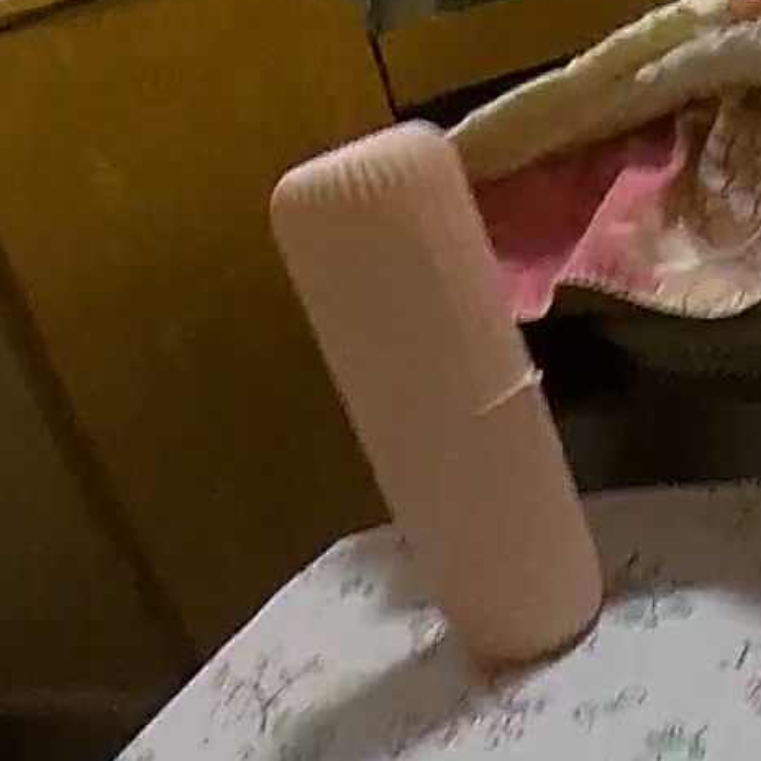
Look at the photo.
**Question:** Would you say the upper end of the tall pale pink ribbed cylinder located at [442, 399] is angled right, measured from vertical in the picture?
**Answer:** no

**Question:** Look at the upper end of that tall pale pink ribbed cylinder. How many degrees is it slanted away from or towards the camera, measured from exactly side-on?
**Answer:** 18° towards

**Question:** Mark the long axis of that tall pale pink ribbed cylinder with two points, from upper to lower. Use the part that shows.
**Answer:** [347, 144] and [543, 659]

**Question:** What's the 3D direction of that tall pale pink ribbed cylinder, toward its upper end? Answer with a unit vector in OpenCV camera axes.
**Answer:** [-0.38, -0.89, -0.26]

